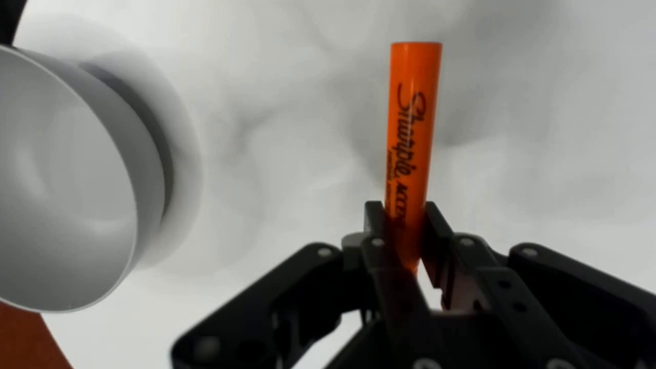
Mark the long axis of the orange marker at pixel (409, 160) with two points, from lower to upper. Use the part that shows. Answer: (402, 273) and (416, 42)
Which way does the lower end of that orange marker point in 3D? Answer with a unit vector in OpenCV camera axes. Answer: [0.02, 0.93, 0.37]
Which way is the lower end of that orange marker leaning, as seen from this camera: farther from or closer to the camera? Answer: farther
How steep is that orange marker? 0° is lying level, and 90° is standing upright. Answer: 3°
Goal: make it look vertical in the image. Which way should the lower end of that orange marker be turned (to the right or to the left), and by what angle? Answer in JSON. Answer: {"turn": "right", "degrees": 3}
